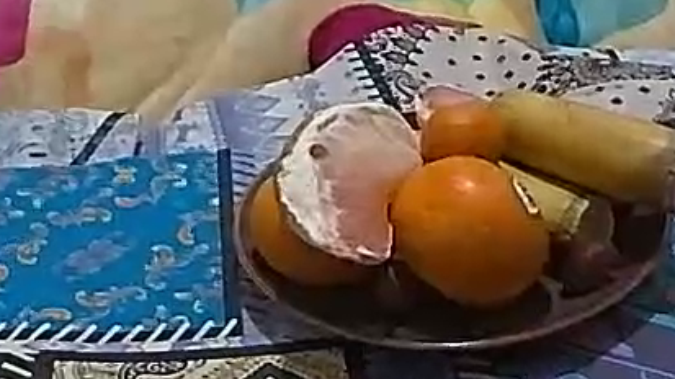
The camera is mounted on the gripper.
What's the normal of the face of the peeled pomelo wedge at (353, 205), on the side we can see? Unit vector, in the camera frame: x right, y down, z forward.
(0.52, -0.61, -0.60)
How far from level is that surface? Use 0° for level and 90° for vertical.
36°
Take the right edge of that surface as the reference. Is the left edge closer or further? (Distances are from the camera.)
Closer
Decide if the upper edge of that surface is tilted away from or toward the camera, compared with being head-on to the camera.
Away
